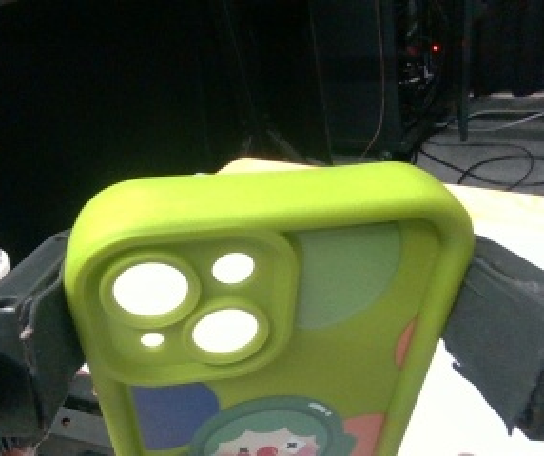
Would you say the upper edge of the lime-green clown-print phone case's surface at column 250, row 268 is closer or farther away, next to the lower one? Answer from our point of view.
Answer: closer
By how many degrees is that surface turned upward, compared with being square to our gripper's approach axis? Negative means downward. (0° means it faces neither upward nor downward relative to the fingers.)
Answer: -10
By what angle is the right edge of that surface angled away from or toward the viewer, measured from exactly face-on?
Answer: away from the viewer by 12 degrees
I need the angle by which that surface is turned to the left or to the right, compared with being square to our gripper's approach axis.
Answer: to the right by 6 degrees
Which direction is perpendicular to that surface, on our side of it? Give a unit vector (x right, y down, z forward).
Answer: (0.22, 0.46, -0.86)
